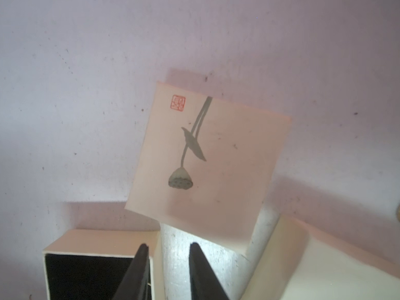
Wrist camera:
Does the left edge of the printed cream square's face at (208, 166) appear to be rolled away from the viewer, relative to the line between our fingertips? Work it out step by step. Normal (right, down, forward): [0.01, 0.05, -1.00]
Line between the fingertips: [0.99, 0.01, 0.17]
Result: Yep
